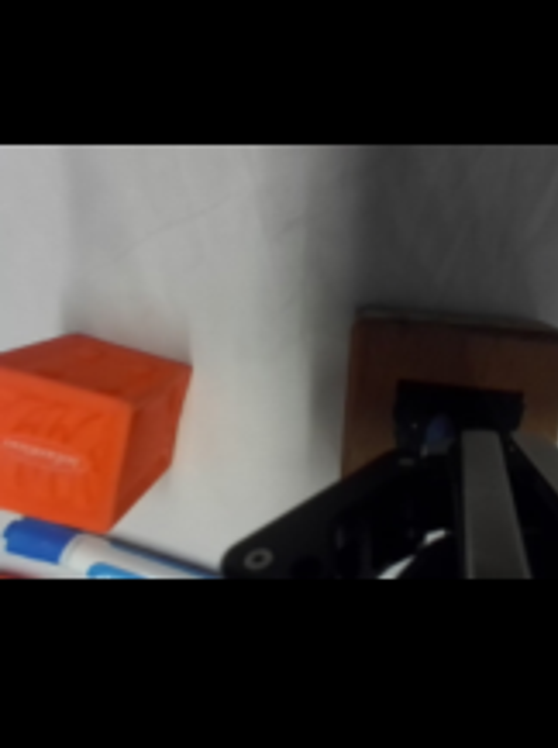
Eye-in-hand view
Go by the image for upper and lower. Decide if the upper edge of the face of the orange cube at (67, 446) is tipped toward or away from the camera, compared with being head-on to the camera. toward
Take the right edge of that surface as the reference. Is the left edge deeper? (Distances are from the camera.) yep
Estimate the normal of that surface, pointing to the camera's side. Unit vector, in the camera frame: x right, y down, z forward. [-0.19, 0.23, -0.95]
